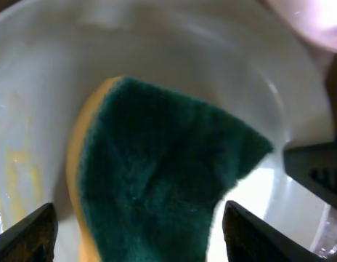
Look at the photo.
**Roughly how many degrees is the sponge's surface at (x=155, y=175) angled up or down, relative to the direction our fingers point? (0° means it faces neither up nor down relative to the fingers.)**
15 deg up.

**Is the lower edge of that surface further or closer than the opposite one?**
Further.

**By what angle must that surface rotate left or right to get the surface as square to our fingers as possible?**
Turn it 9 deg left.

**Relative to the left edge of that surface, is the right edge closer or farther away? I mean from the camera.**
Farther away.

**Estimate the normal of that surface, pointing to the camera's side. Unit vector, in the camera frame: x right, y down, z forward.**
(0.26, 0.19, -0.95)

